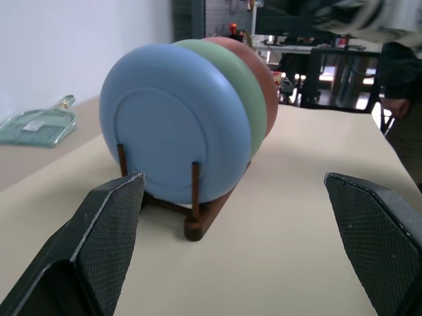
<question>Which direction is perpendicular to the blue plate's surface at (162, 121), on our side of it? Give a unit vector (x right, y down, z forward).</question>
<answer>[-0.40, 0.42, -0.82]</answer>
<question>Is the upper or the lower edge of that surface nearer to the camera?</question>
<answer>The upper edge</answer>
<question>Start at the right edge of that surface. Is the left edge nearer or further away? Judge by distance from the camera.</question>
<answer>Further away</answer>
